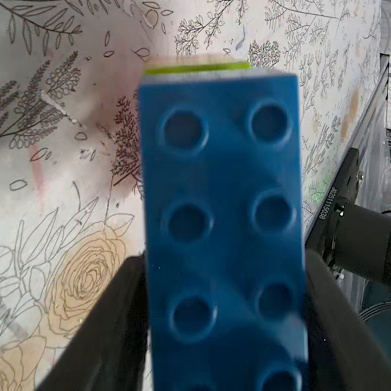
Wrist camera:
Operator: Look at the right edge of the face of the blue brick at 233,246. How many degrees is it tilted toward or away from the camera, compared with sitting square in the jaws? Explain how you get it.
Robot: Normal (right, down, forward): [0.06, 0.32, -0.94]
Line between the fingertips: [1.00, 0.00, -0.05]
Result: 6° away.
